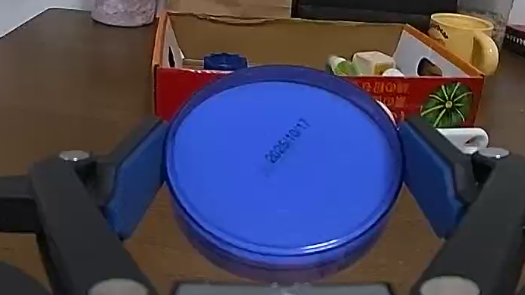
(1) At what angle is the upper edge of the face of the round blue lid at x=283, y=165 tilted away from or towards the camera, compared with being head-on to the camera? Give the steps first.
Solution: Normal (right, down, forward): x=-0.01, y=-0.57, z=-0.82
Result: Away from the camera by 33°.
